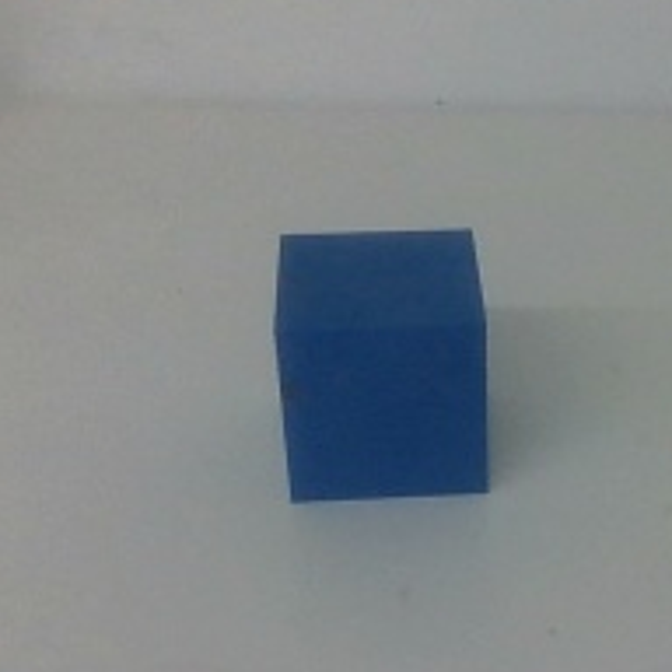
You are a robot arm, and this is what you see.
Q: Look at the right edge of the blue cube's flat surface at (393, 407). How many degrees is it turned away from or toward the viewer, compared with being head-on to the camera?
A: Away by 3°.
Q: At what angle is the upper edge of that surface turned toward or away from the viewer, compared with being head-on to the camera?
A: Toward by 38°.
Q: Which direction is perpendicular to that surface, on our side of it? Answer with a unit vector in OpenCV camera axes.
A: (0.01, 0.57, -0.82)
